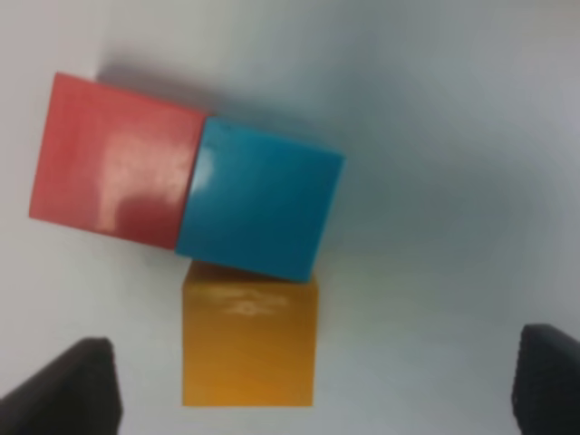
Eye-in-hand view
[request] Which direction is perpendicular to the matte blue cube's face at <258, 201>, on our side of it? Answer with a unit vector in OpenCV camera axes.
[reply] x=0.08, y=0.17, z=-0.98
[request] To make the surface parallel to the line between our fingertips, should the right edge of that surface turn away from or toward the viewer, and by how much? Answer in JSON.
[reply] {"turn": "toward", "degrees": 3}
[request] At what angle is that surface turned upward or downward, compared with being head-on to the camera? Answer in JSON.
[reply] {"direction": "down", "degrees": 8}
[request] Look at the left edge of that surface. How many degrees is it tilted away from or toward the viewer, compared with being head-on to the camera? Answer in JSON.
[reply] {"direction": "toward", "degrees": 2}
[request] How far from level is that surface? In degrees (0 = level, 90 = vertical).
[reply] 3 deg
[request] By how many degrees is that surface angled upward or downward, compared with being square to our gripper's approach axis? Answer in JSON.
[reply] {"direction": "up", "degrees": 13}
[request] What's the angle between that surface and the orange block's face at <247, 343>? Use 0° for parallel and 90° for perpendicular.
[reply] 3 deg
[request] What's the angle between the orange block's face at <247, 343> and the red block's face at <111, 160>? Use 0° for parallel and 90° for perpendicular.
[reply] 3 deg
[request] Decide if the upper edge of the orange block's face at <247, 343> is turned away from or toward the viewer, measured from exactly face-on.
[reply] toward
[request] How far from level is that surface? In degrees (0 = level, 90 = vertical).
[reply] 1 deg
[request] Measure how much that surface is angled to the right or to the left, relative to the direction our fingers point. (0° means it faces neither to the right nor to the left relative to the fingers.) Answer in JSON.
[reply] {"direction": "right", "degrees": 1}
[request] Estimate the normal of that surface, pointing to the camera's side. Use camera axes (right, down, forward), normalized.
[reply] x=0.05, y=0.21, z=-0.98
